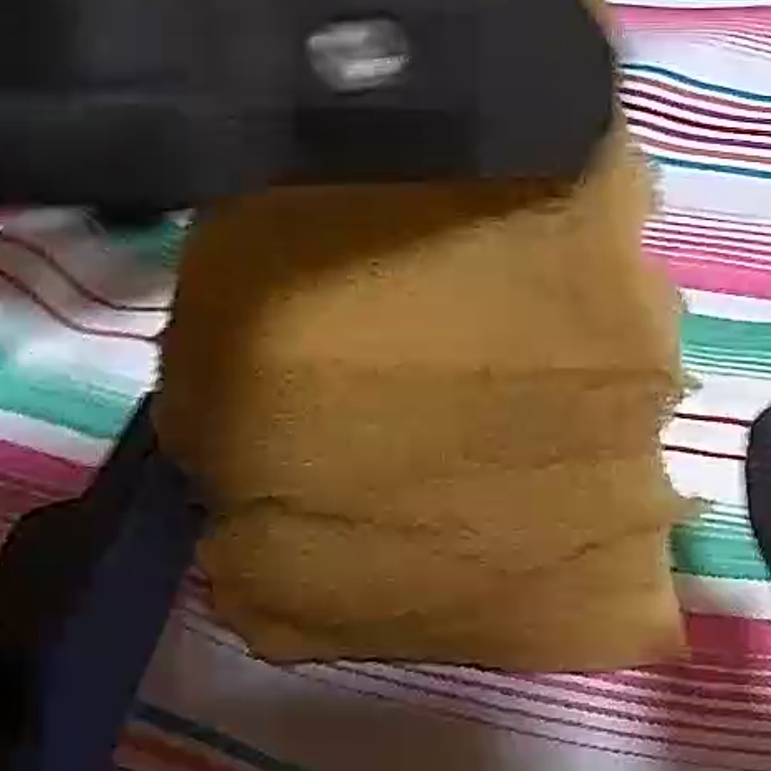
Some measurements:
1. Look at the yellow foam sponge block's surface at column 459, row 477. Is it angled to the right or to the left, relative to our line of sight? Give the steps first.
Normal (right, down, forward): (0.13, 0.58, -0.81)
Result: To the right
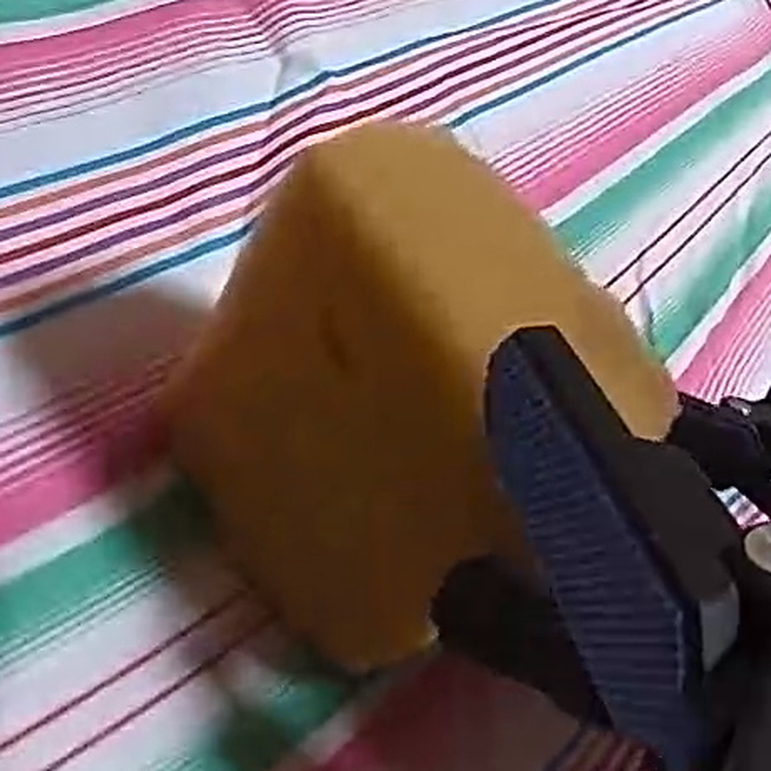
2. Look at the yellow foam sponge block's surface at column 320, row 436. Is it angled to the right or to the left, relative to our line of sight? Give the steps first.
Normal (right, down, forward): (-0.59, 0.34, -0.74)
Result: To the left
